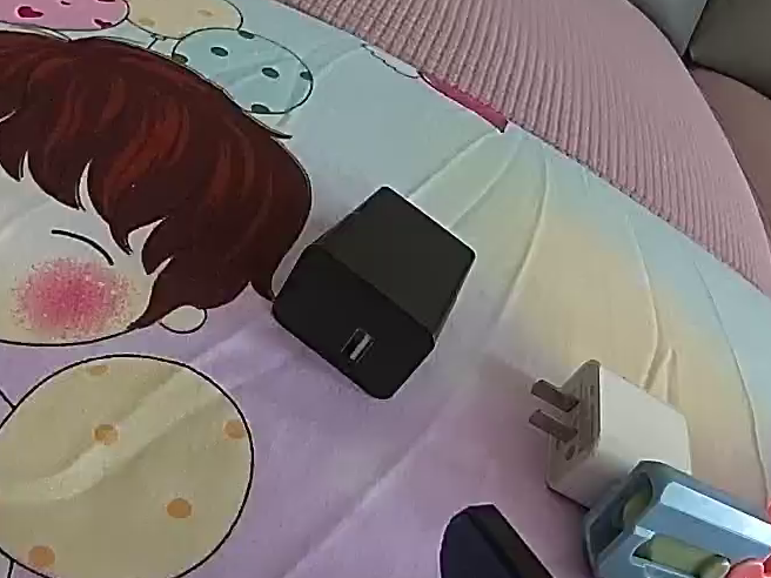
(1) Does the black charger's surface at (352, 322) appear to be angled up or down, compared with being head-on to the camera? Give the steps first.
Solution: Normal (right, down, forward): (-0.35, 0.43, -0.83)
Result: Down
